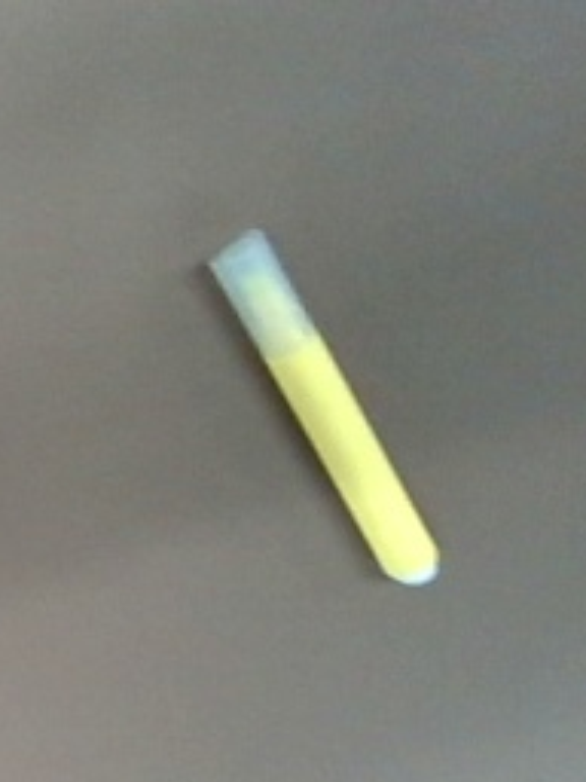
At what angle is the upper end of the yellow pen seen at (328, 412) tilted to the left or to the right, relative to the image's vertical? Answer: 30° to the left
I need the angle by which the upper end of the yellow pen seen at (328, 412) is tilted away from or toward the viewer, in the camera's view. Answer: 28° toward the viewer
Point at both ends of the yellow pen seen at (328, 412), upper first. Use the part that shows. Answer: (232, 243) and (425, 583)
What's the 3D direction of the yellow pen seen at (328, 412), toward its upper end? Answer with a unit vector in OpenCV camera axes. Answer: (-0.45, -0.78, -0.43)
